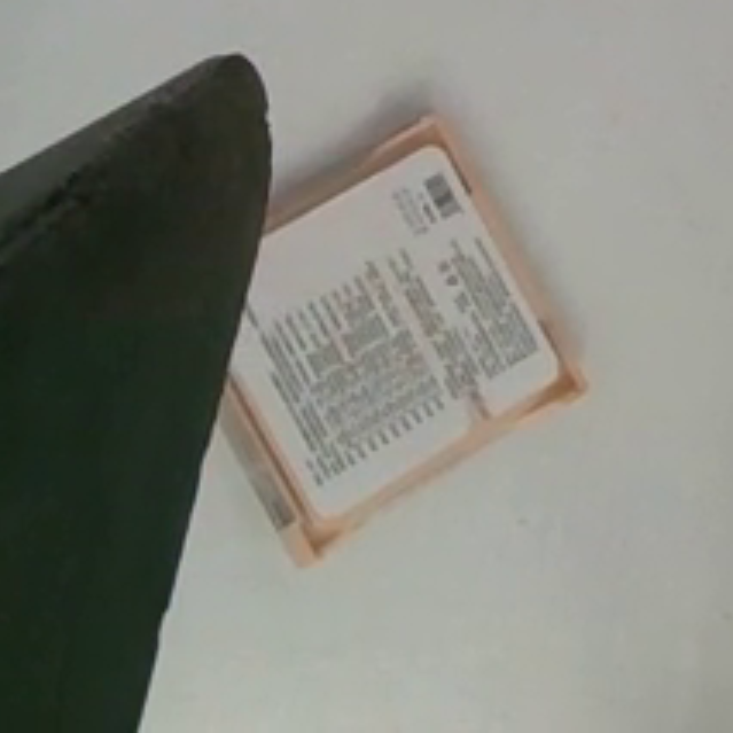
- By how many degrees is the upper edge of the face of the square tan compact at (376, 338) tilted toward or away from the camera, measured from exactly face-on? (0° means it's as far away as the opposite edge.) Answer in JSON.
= {"direction": "toward", "degrees": 7}
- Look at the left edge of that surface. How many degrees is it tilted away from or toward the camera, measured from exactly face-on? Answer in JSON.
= {"direction": "toward", "degrees": 4}
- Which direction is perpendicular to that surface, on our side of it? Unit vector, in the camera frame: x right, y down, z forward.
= x=0.06, y=0.14, z=-0.99
